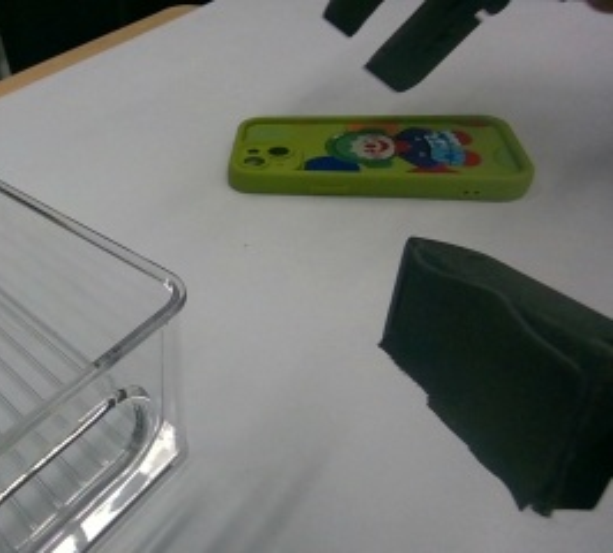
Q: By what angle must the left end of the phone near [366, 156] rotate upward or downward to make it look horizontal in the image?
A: turn it downward by 1 degree
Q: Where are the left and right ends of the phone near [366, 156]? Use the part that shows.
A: [229, 155] and [536, 158]
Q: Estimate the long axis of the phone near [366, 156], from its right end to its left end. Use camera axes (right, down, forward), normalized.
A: x=-1.00, y=-0.08, z=-0.05
